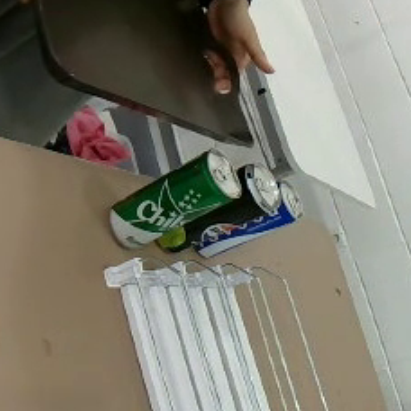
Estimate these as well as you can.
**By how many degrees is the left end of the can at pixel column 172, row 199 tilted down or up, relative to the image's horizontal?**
Down by 30°

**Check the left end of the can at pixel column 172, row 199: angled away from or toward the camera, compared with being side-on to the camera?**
Away

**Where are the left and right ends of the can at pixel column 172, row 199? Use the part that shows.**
column 114, row 233 and column 231, row 166

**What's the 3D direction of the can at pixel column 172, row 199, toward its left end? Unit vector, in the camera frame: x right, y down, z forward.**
x=-0.78, y=0.43, z=0.45

